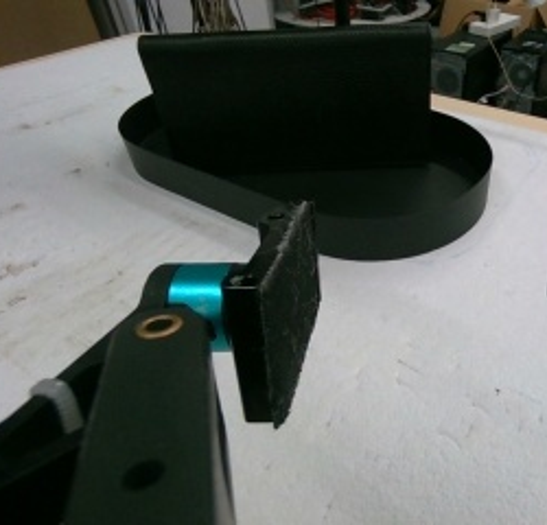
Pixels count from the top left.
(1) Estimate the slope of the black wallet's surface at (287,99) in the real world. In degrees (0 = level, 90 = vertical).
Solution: 87°
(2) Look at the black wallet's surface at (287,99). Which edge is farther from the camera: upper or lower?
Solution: Lower
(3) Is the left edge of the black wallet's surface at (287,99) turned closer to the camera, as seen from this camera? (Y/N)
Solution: N
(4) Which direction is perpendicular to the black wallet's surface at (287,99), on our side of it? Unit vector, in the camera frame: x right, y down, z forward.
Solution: x=-0.15, y=0.60, z=-0.78
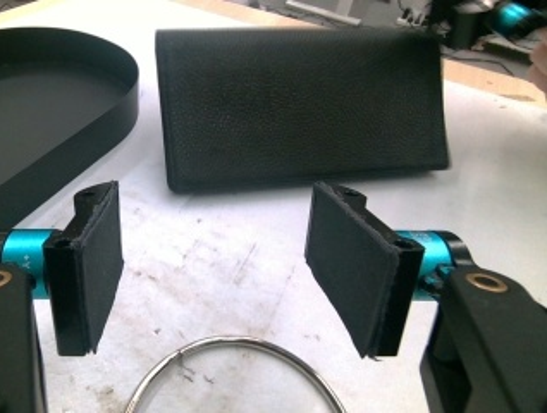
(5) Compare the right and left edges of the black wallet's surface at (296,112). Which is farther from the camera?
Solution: Right
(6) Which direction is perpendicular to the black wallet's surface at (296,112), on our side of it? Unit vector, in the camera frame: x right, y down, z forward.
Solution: x=0.37, y=0.04, z=-0.93
